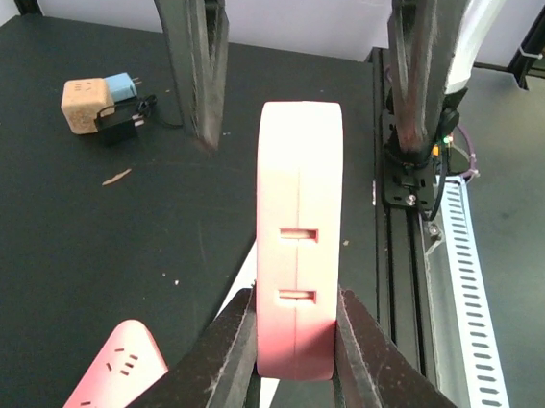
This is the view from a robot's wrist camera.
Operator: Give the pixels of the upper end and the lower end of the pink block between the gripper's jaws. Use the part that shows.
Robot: (296, 102) and (299, 379)
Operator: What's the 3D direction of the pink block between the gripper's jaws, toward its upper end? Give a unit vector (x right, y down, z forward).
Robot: [-0.02, -0.98, -0.21]
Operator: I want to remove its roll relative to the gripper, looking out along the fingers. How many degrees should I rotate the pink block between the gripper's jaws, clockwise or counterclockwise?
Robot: Turn it 1 degree clockwise.
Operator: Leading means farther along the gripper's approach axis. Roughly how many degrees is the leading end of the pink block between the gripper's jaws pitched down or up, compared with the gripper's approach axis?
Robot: 73 degrees up.
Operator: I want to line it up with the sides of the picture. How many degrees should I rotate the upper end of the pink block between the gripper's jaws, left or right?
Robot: Turn it 1 degree right.
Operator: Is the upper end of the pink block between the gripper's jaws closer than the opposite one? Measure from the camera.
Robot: Yes.
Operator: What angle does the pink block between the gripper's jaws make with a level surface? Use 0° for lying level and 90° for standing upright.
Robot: 49 degrees.
